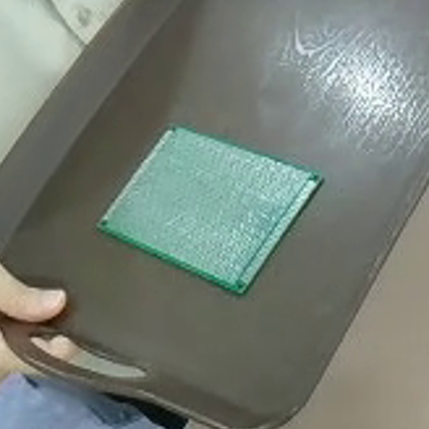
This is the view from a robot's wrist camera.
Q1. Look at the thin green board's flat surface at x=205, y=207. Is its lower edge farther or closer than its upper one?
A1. closer

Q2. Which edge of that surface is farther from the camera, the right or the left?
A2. left

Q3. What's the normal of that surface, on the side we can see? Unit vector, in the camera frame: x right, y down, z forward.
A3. (-0.40, -0.56, -0.72)

